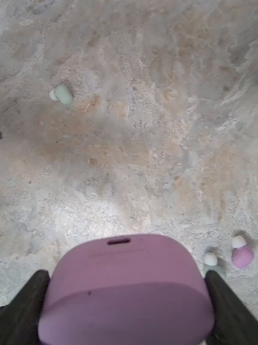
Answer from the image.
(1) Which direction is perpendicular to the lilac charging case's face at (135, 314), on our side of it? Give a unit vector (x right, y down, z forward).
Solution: x=0.04, y=0.39, z=-0.92
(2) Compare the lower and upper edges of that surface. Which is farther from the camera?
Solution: Lower
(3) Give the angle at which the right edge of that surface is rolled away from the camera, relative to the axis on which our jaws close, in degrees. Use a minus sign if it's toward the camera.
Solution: 0
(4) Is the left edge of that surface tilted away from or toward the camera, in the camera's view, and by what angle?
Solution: 5° toward
